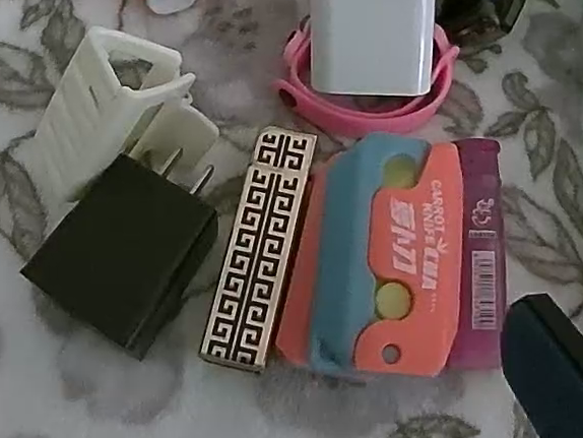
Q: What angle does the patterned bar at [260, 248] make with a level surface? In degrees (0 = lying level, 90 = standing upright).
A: 0 degrees
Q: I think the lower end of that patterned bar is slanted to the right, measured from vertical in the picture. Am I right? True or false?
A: false
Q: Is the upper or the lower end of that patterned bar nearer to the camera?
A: the lower end
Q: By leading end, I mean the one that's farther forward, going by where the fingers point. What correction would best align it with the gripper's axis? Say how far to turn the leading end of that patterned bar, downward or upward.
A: turn it downward by 49 degrees
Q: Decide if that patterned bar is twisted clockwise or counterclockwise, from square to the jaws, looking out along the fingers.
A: clockwise
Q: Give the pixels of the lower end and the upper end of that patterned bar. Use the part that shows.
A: [231, 368] and [287, 128]
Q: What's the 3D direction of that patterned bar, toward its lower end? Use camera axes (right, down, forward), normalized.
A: (-0.20, 0.93, -0.30)
